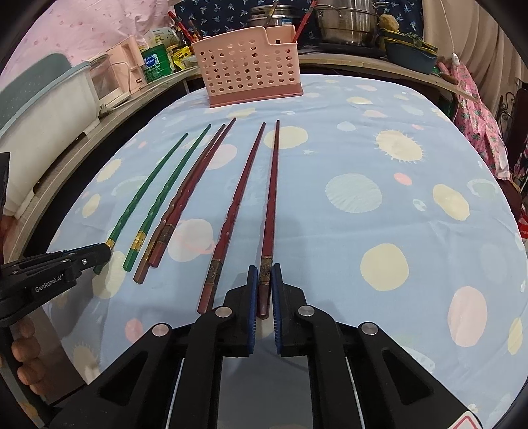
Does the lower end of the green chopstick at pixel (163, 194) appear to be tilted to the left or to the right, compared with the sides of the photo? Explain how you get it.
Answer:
Ends: lower (126, 270); upper (210, 124)
Result: To the left
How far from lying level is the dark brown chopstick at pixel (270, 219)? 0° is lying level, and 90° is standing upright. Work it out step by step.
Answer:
Ends: lower (261, 318); upper (278, 120)
Axis, upper to lower (right, down, forward): x=-0.08, y=0.78, z=-0.62
Up: x=-0.17, y=-0.63, z=-0.76
Result: 0°
